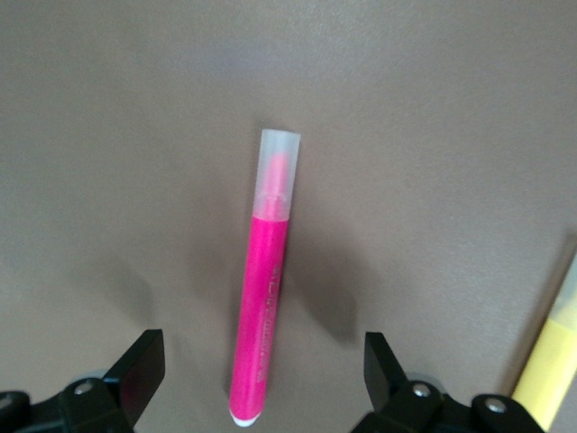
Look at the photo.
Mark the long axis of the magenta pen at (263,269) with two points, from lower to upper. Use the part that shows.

(243,426) and (281,130)

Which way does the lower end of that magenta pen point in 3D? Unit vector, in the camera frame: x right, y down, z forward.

[-0.13, 0.98, 0.15]

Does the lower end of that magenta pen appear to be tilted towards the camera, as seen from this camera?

No

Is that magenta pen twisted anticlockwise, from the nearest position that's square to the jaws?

No

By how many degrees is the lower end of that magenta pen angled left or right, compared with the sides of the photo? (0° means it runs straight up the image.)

7 degrees left

